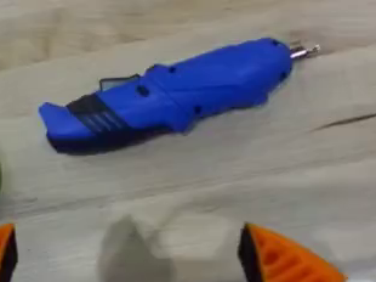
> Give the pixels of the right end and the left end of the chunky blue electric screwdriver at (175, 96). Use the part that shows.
(318, 46) and (49, 141)
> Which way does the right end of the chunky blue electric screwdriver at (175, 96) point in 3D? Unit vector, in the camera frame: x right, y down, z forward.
[0.95, -0.31, 0.08]
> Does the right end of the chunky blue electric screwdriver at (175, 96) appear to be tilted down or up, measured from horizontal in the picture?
up
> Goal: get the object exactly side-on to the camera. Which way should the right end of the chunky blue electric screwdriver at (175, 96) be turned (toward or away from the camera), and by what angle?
turn it toward the camera by 5°
